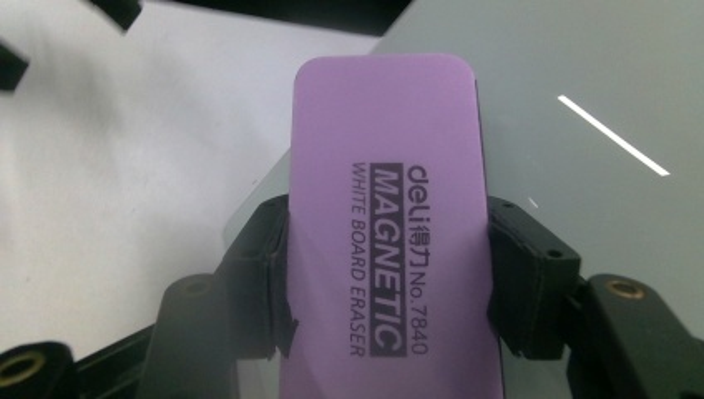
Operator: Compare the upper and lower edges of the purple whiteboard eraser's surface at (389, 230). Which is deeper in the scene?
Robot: the upper edge
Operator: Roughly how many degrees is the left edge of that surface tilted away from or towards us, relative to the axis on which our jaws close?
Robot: 5° away from us
